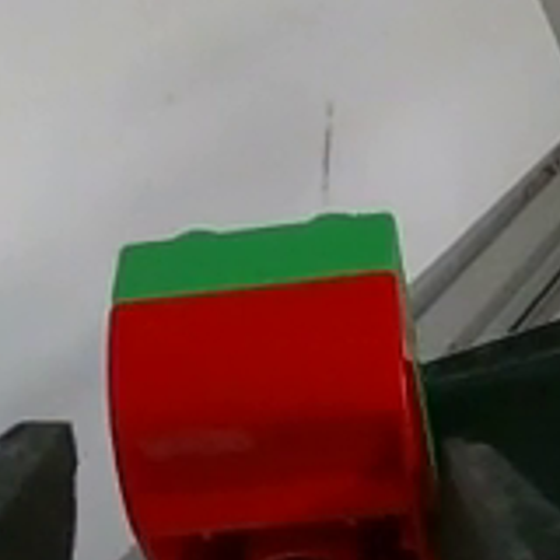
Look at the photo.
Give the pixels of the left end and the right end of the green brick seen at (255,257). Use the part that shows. (113,277) and (396,236)
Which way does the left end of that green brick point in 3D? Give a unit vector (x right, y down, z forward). x=-0.99, y=0.14, z=0.07
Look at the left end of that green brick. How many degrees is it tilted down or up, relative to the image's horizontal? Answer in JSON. {"direction": "down", "degrees": 8}
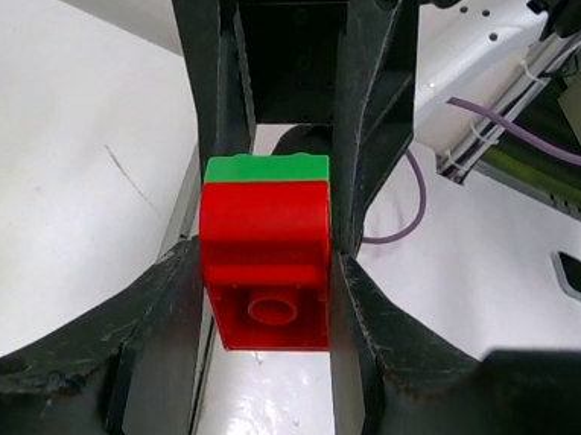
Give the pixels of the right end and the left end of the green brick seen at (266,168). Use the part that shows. (328,166) and (204,170)
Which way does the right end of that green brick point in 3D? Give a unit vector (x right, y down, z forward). x=1.00, y=-0.02, z=-0.07
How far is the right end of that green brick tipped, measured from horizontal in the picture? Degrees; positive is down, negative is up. -2
